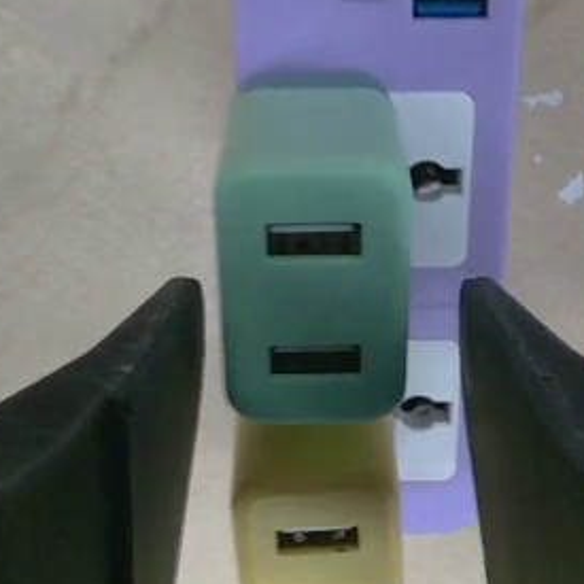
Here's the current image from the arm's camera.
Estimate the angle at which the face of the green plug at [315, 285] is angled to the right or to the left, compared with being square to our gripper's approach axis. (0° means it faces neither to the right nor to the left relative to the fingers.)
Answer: right by 3°
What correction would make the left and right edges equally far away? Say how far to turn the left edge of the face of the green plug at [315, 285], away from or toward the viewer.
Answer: turn it away from the viewer by 1°
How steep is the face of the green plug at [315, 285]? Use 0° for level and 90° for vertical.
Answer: 3°
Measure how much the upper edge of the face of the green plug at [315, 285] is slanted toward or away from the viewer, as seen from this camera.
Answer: toward by 26°
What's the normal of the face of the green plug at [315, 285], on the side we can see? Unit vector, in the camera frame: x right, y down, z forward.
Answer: (-0.01, 0.44, -0.90)
